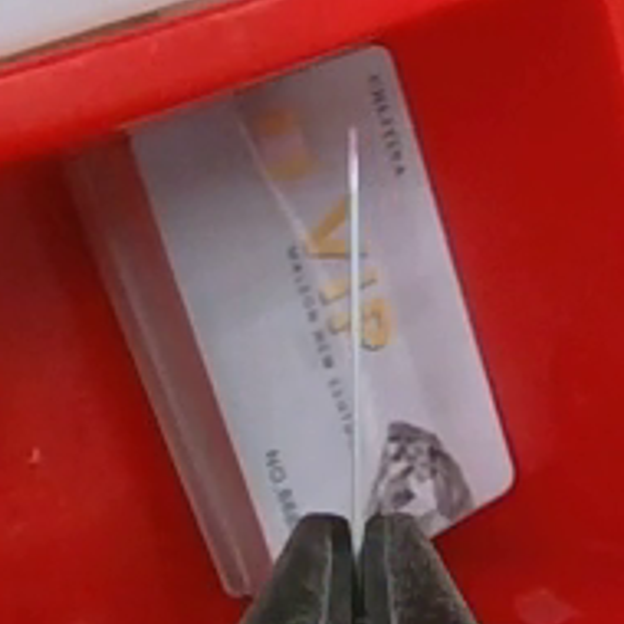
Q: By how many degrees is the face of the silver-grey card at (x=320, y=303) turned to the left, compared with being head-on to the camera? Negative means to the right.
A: -31
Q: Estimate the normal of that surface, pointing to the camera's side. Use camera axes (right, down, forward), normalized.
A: (0.50, 0.00, -0.86)
